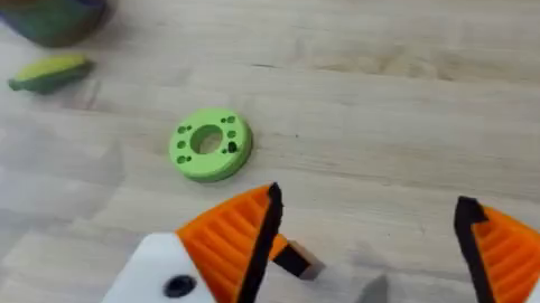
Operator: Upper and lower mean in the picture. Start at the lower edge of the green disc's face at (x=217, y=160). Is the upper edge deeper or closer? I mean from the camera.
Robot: deeper
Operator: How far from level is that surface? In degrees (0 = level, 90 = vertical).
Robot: 0°
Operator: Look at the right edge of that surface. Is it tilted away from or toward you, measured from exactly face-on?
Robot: toward
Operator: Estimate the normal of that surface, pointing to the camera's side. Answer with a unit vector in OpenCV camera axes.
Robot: [-0.31, -0.45, -0.84]
